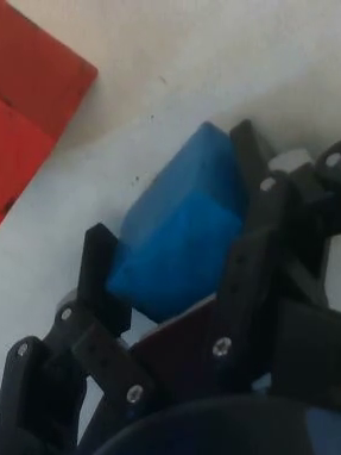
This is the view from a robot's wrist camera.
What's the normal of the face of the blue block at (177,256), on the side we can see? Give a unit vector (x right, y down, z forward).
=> [-0.18, 0.43, -0.89]
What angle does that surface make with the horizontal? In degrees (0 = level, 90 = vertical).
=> 9 degrees.
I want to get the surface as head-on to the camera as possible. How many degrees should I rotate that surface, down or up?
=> Turn it 28 degrees up.
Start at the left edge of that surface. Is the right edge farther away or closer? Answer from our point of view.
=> Closer.
